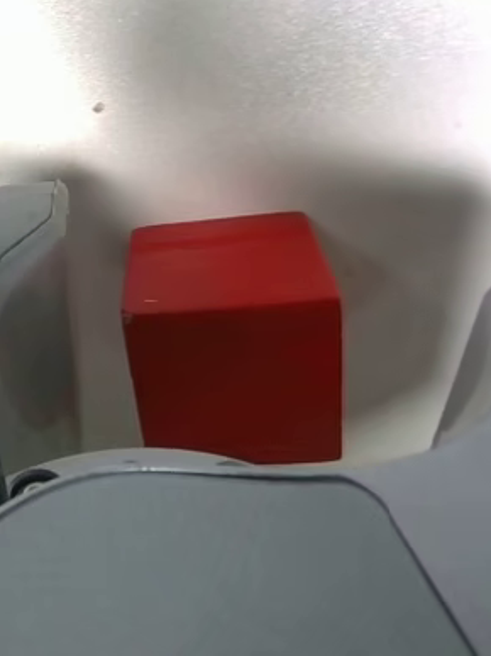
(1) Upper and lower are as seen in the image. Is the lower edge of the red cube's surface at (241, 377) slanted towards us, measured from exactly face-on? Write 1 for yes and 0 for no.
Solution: 0
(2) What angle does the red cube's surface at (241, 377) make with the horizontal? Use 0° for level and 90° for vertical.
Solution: 4 degrees
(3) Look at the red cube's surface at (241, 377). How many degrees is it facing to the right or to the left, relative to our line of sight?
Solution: 10 degrees right
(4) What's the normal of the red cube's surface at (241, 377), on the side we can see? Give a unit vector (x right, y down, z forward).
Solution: (0.15, 0.53, -0.84)
